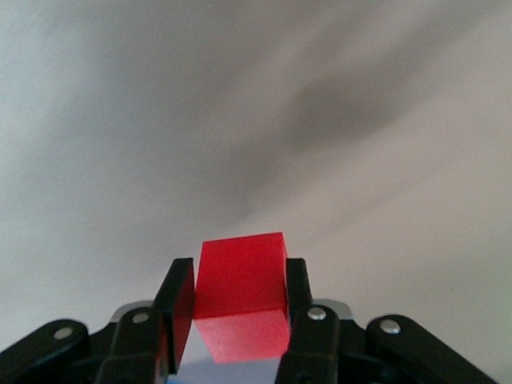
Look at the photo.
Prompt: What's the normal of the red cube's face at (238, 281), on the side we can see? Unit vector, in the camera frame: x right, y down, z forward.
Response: (-0.12, -0.81, -0.57)

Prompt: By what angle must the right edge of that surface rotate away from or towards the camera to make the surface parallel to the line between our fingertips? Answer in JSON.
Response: {"turn": "away", "degrees": 6}

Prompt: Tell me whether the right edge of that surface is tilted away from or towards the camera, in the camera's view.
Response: Towards.

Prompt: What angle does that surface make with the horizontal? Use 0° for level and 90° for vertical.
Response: 76°.

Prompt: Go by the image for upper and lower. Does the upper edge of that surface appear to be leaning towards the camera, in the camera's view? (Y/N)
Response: N

